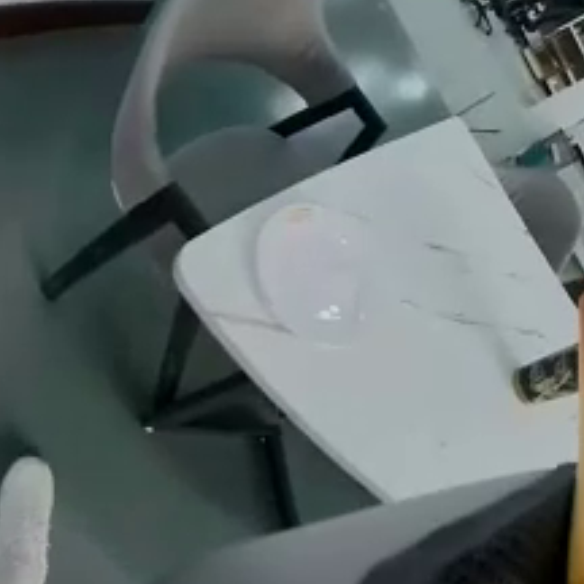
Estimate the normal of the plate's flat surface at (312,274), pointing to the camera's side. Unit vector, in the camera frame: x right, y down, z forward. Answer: x=0.54, y=-0.35, z=-0.77
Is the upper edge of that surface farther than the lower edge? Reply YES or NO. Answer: YES
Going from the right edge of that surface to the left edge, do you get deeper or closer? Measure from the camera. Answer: Closer.
